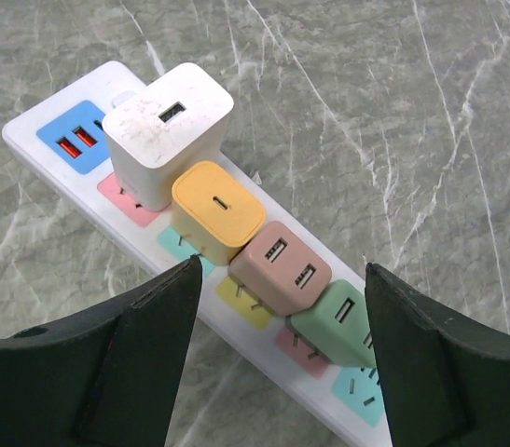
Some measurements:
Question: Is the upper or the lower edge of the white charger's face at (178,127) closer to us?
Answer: lower

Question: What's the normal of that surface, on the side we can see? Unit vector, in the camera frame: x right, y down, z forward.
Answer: [0.22, -0.30, -0.93]

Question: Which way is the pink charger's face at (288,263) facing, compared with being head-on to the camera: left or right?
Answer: right

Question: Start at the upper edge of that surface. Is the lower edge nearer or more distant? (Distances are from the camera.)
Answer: nearer

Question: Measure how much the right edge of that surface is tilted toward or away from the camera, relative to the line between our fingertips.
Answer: 18 degrees away

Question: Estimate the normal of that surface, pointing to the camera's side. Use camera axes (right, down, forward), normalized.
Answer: [0.19, -0.28, -0.94]

